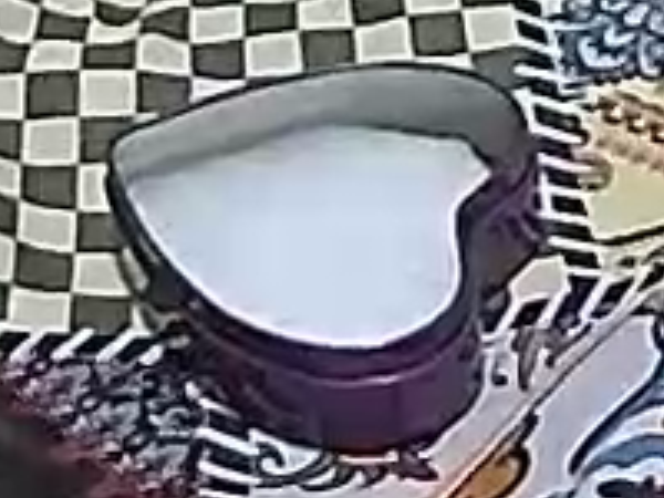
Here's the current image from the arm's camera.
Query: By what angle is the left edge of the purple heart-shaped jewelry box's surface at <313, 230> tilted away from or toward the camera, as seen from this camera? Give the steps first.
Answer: Normal (right, down, forward): [0.05, -0.70, -0.71]
Result: 4° toward the camera
